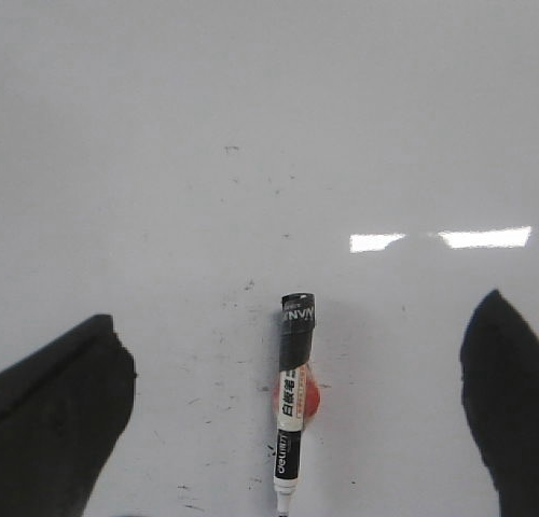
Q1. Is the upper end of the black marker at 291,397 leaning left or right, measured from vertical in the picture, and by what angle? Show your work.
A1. Ends: upper 300,292; lower 282,516
Result: 5 degrees right

